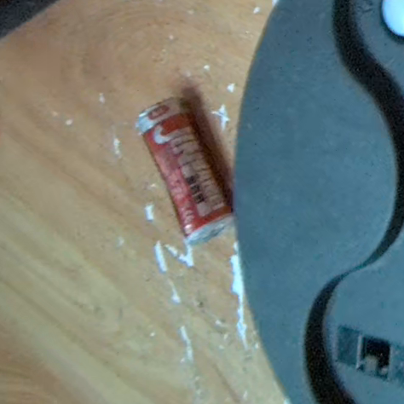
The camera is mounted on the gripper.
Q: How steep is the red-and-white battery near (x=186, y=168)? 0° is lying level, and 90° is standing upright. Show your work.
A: Ends: lower (x=215, y=235); upper (x=158, y=102)
Axis, upper to lower (right, down, forward): x=0.42, y=0.86, z=-0.27
Up: x=-0.84, y=0.24, z=-0.48
Result: 1°
